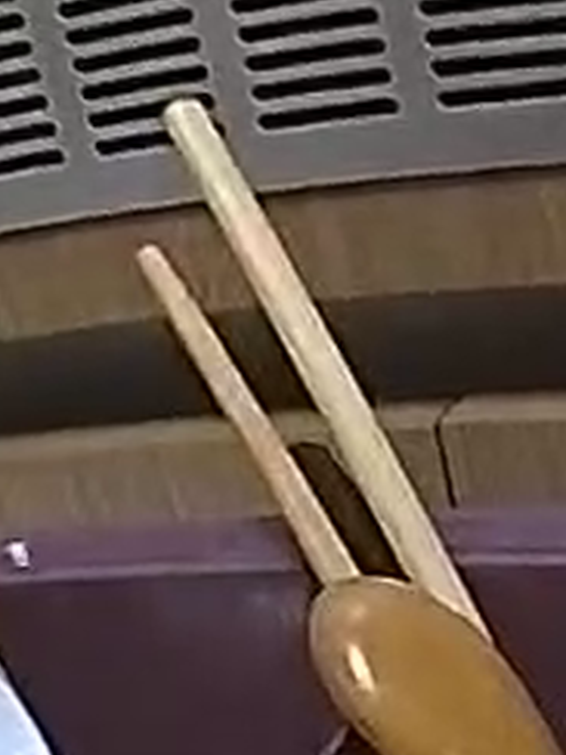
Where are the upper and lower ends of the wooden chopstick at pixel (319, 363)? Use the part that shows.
(173, 101) and (461, 630)
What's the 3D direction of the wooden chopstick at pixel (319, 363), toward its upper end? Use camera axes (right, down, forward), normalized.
(-0.43, -0.82, 0.39)
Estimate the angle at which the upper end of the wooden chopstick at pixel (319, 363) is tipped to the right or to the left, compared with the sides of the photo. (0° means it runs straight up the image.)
To the left by 29°
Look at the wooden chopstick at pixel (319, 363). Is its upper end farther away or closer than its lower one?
Farther away
